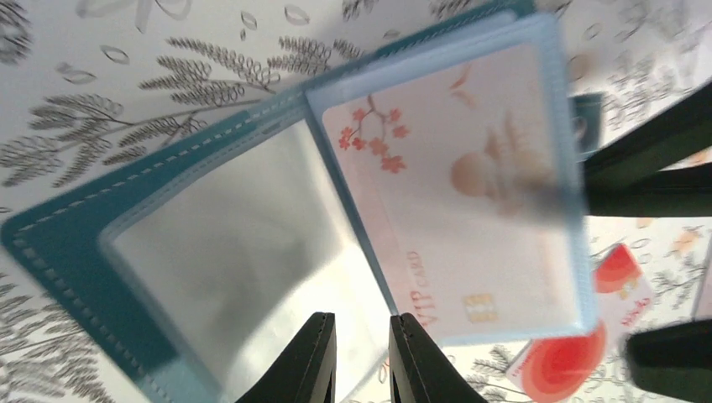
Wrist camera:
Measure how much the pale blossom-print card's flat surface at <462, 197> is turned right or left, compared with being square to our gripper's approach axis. 12° left
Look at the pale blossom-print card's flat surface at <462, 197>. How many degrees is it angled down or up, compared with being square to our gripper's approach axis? 2° down
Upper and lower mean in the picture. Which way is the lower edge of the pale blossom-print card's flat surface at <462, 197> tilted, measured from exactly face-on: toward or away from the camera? away from the camera
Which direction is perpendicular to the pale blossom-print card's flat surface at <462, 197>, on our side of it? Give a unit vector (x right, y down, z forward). x=-0.23, y=0.44, z=-0.87
